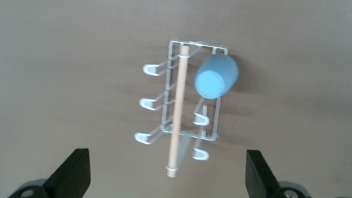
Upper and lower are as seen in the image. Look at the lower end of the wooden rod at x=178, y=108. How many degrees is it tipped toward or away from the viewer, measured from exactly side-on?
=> Away from the viewer by 22°.
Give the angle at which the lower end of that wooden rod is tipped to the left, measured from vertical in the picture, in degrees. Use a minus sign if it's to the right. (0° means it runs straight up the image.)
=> 6
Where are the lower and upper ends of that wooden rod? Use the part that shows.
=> x=171, y=177 and x=185, y=45
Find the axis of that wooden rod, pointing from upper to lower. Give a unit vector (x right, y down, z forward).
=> (-0.10, 0.94, 0.31)
